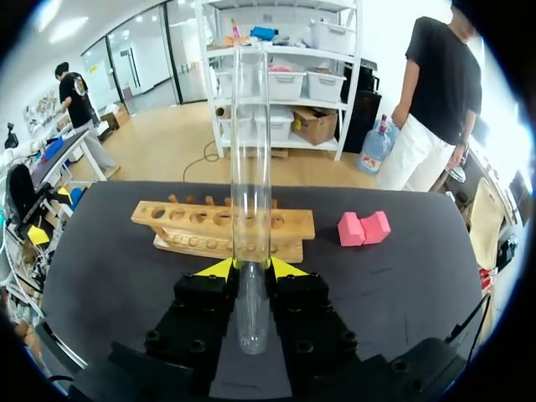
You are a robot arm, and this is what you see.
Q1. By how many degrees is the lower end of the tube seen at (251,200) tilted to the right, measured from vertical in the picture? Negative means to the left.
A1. 1

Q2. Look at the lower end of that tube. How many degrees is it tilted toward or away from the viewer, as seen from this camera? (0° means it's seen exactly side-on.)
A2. away by 4°

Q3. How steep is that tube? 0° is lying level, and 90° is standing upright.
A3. 41°

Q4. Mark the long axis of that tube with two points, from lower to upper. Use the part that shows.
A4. (254,353) and (250,47)

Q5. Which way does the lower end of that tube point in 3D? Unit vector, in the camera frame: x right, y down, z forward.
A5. (0.01, 1.00, 0.03)

